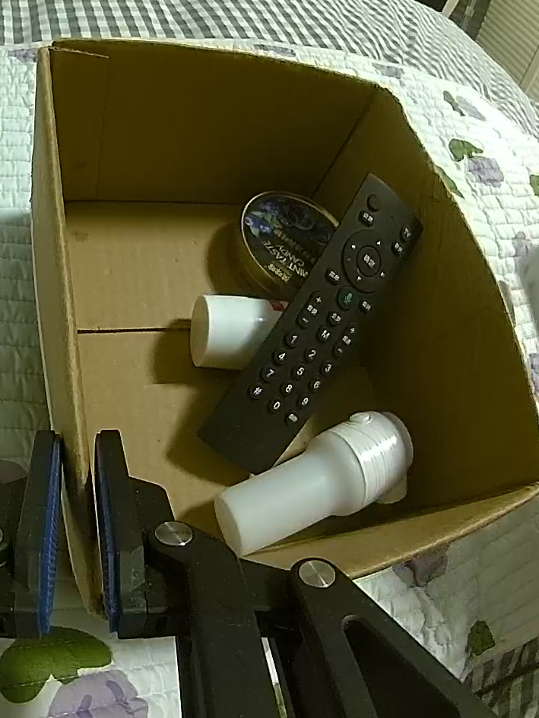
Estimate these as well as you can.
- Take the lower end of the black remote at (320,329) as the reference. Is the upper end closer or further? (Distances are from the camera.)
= Further.
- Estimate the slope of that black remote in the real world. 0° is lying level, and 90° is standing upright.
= 28°.
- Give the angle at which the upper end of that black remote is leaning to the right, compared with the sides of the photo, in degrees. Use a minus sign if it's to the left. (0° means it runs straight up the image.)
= 32
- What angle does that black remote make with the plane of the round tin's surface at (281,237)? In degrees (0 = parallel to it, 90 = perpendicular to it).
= 26°.
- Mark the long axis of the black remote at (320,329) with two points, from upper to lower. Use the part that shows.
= (397,190) and (228,460)
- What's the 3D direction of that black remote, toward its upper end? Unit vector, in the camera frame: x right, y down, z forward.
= (0.57, -0.82, 0.08)
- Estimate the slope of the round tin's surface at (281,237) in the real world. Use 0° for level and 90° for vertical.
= 3°.
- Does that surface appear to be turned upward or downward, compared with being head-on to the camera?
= Upward.
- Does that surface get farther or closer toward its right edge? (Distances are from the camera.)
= Farther.
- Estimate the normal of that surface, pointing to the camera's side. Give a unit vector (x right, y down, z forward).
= (0.33, -0.39, -0.86)
